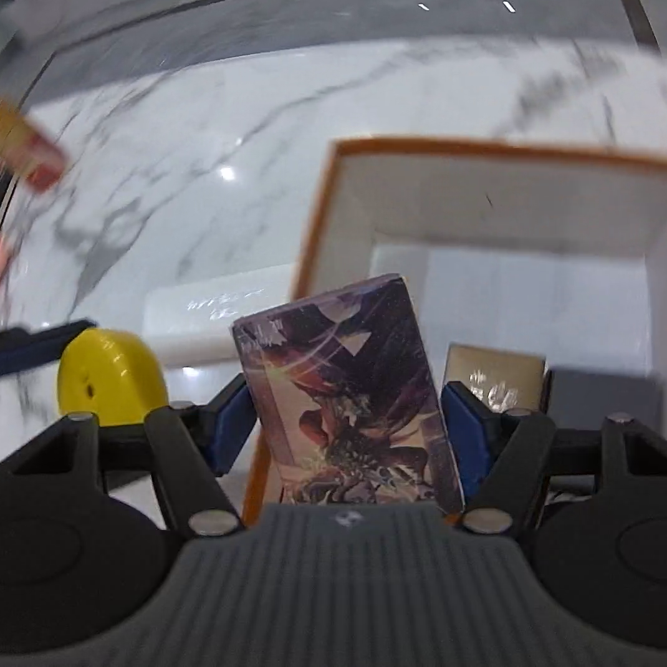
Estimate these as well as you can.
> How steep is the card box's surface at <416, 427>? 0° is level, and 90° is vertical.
31°
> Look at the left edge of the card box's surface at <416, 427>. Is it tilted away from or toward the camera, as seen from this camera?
toward the camera
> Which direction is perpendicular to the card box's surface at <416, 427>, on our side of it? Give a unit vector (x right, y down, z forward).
(0.13, 0.03, -0.99)
